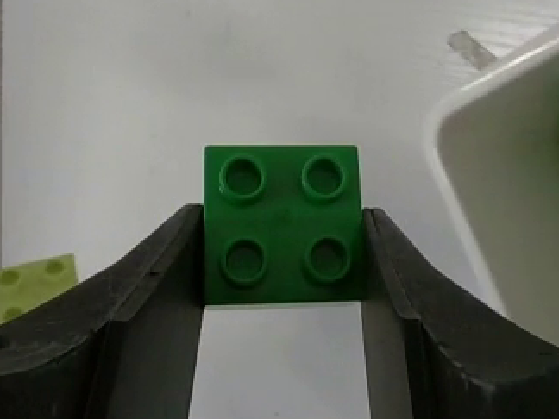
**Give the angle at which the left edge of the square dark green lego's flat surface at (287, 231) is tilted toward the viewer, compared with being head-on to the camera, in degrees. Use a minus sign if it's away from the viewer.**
2

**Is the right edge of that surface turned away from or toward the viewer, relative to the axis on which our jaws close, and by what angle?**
4 degrees away

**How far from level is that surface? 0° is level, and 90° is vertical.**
52 degrees

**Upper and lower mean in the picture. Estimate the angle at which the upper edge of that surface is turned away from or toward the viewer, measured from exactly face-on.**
7 degrees away

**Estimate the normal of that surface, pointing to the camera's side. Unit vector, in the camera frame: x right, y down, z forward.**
(0.02, -0.15, -0.99)

